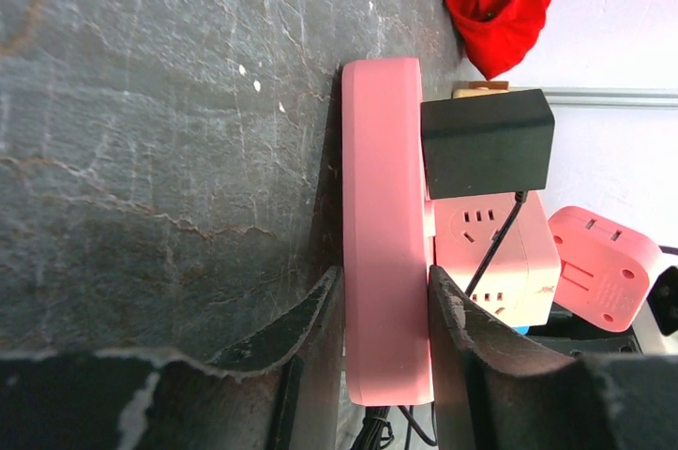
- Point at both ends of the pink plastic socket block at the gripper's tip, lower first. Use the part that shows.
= x=388, y=405 and x=384, y=59
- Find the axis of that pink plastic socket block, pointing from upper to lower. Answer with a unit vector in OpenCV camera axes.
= (0.00, 0.99, -0.14)
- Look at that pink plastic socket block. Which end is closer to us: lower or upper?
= Lower
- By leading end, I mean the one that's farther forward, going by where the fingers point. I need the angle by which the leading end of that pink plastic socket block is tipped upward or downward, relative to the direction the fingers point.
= 31° up
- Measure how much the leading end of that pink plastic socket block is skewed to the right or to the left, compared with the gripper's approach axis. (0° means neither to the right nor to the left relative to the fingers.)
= 0°
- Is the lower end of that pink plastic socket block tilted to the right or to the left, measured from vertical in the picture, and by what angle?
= 1° right
